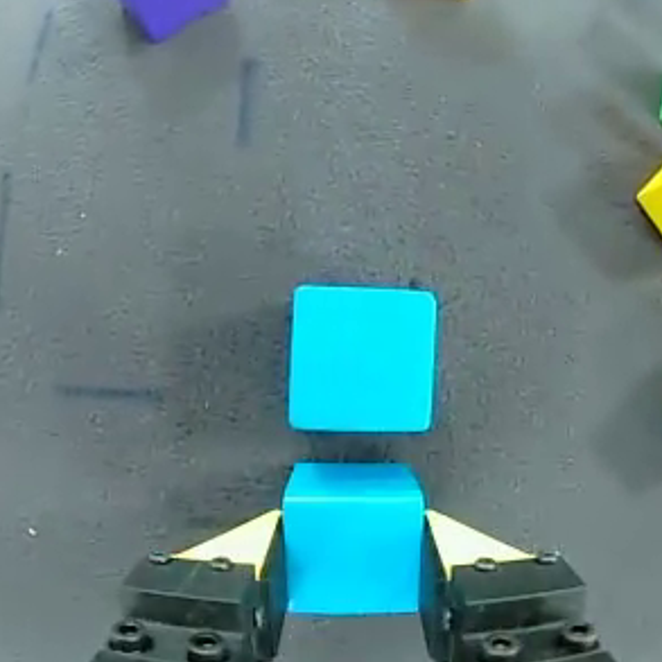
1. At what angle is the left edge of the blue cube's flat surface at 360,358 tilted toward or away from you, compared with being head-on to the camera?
toward by 4°
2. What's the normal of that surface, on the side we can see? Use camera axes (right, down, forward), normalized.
x=0.00, y=-0.05, z=-1.00
